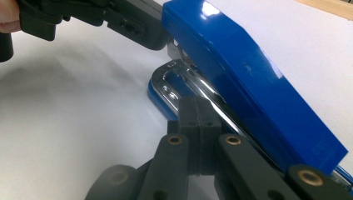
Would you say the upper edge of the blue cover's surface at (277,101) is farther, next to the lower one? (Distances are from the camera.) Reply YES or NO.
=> YES
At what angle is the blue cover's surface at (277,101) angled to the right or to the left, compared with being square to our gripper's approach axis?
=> 7 degrees to the right
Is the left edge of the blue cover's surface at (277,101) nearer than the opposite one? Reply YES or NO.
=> YES
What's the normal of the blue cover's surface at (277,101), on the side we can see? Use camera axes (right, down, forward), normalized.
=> [0.11, -0.35, -0.93]
